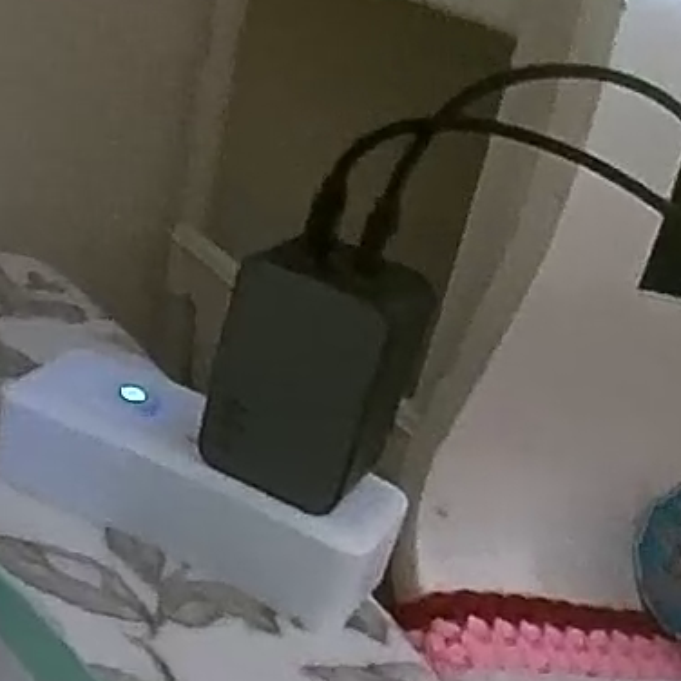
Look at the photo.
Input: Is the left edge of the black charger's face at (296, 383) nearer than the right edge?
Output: no
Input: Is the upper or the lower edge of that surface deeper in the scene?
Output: the lower edge
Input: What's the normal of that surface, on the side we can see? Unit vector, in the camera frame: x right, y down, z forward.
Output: (-0.34, 0.31, -0.89)
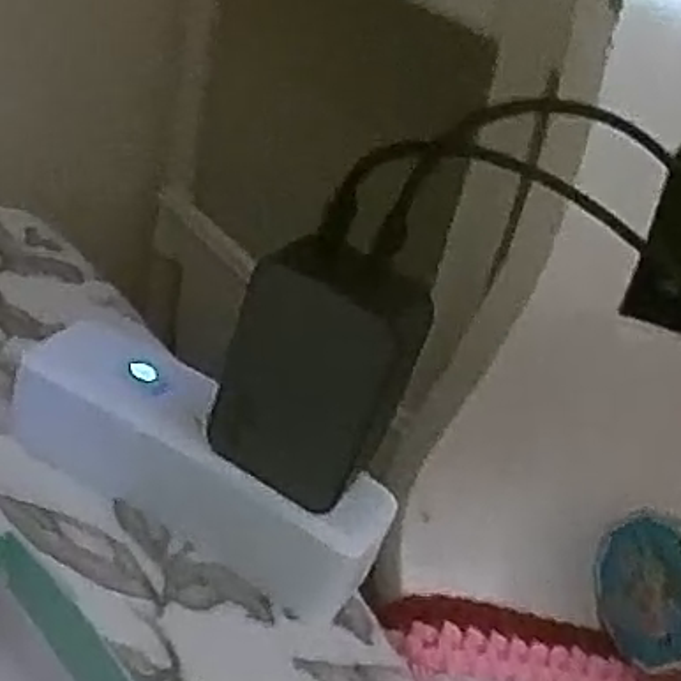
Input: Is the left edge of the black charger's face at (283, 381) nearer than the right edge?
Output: no
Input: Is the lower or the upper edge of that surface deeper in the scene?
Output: the lower edge
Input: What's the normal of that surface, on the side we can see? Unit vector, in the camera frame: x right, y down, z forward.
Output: (-0.31, 0.33, -0.89)
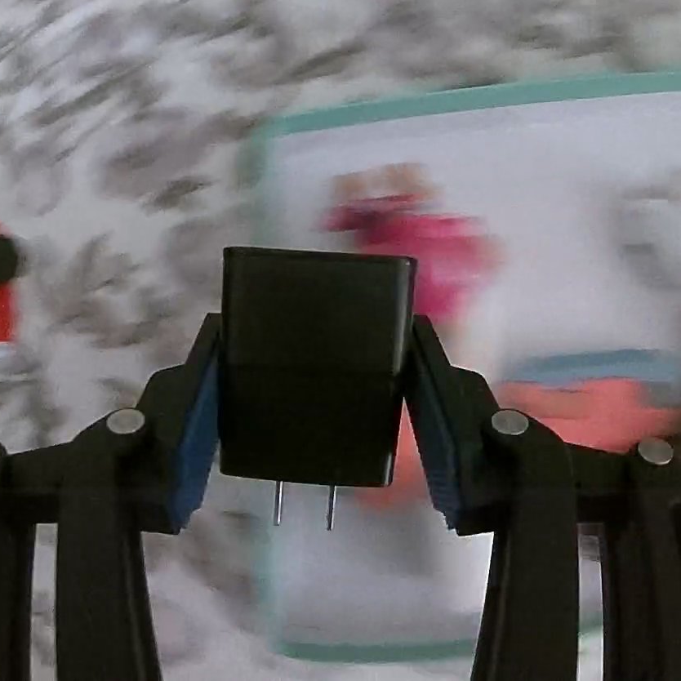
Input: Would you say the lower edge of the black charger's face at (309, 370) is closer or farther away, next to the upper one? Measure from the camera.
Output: farther away
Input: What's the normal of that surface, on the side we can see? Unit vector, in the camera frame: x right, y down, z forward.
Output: (-0.01, 0.21, -0.98)
